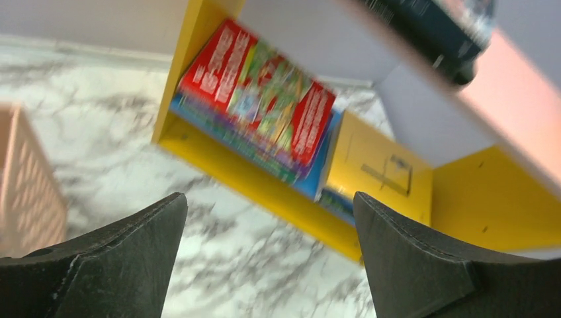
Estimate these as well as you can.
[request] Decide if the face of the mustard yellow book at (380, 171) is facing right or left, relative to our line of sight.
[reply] Right.
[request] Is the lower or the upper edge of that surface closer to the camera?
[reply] The lower edge.
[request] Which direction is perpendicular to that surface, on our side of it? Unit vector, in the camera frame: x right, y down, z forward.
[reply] (0.45, -0.34, -0.83)
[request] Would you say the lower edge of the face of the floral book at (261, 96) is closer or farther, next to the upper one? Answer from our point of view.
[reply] Closer.
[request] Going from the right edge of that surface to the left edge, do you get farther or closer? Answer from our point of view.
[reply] Closer.
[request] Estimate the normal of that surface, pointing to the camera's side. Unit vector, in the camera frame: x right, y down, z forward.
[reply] (0.42, -0.25, -0.88)
